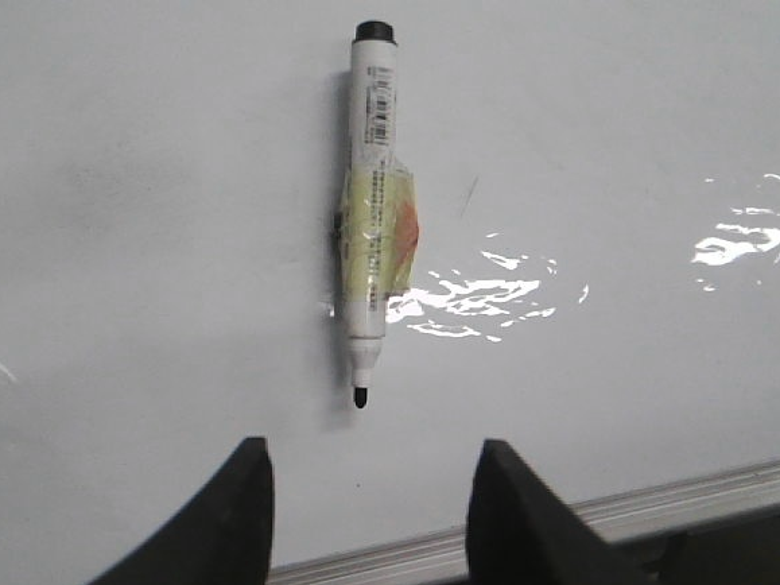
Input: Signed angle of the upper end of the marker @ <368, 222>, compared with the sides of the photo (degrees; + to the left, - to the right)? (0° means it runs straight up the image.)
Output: -2
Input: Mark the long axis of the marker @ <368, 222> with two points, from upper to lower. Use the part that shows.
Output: <375, 21> and <362, 407>
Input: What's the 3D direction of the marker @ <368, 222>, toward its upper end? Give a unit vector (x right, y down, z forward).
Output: x=0.04, y=-1.00, z=-0.03
